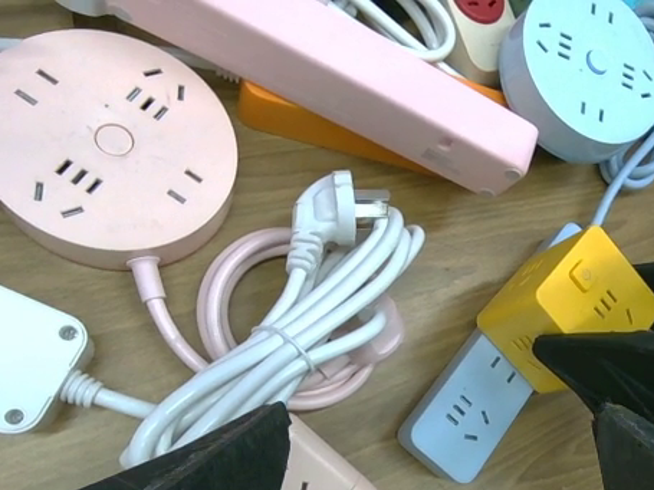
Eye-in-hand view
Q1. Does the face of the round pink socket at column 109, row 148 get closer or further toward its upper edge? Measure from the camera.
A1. further

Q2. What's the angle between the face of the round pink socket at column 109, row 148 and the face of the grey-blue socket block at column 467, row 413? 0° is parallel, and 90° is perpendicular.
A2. 1°

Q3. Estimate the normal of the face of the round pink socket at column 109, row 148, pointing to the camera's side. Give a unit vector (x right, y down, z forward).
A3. (0.24, -0.31, -0.92)

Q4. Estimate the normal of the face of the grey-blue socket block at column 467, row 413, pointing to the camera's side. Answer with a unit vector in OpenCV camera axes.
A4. (0.22, -0.31, -0.92)

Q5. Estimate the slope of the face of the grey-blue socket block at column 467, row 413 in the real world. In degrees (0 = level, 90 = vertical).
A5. 1°

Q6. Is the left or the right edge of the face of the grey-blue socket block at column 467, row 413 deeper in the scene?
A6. the right edge

